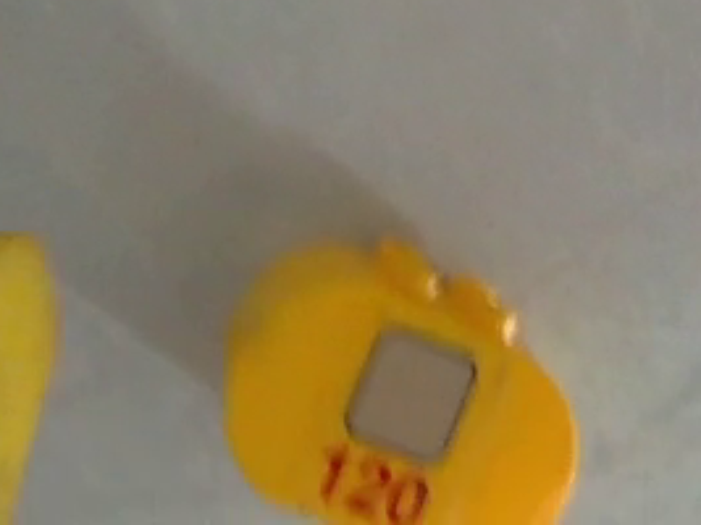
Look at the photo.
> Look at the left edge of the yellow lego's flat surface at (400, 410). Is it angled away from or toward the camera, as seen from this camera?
Toward
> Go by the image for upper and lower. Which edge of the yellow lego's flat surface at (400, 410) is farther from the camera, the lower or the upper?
Lower
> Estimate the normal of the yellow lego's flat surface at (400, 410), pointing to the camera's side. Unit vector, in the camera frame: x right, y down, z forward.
(0.11, 0.23, -0.97)
